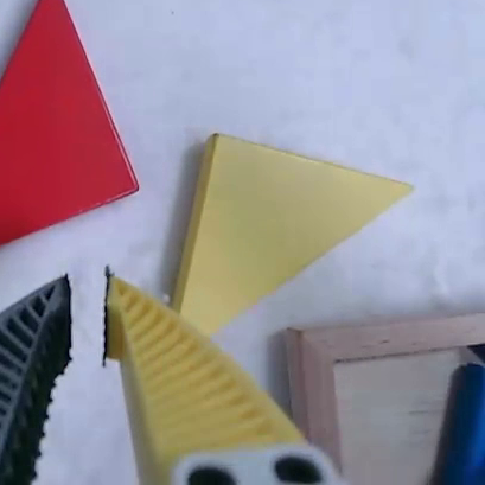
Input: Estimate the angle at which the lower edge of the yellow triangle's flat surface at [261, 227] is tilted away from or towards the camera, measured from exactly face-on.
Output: 2 degrees towards
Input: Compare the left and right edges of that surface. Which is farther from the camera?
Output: right
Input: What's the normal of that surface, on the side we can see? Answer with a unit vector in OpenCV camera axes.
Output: [0.40, 0.00, -0.92]
